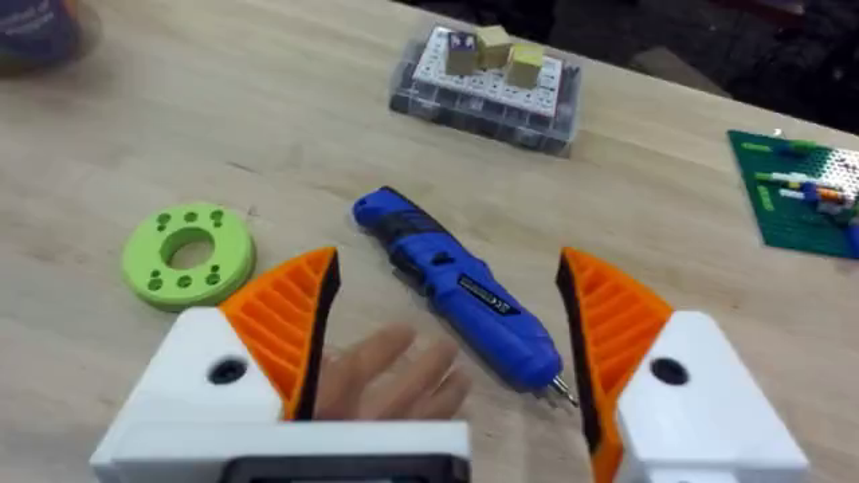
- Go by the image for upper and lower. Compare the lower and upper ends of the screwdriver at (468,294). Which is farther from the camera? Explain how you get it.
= Ends: lower (575,407); upper (368,189)
Axis, upper to lower (right, down, forward): x=0.65, y=0.67, z=-0.35
Result: Upper
